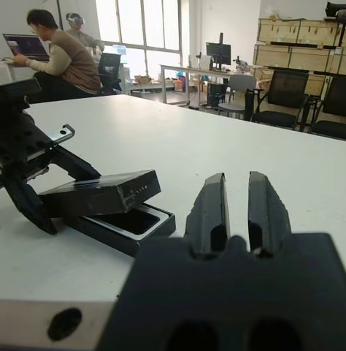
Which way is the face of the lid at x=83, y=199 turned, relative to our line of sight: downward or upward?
Down.
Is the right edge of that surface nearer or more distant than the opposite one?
Nearer.
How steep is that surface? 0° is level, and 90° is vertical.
79 degrees.
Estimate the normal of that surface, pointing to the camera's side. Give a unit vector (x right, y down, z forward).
[-0.53, 0.25, -0.81]
